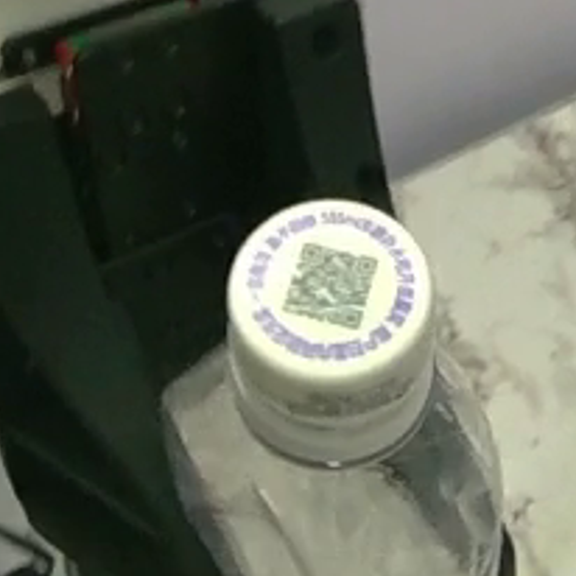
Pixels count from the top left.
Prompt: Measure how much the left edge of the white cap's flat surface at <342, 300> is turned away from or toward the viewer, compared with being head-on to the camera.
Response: Away by 3°.

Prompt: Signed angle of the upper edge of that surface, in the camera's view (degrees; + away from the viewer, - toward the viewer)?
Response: 26

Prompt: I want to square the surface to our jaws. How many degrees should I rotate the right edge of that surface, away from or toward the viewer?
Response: Turn it away from the viewer by 2°.

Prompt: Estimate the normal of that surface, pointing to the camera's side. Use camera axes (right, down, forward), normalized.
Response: x=-0.08, y=-0.44, z=-0.89

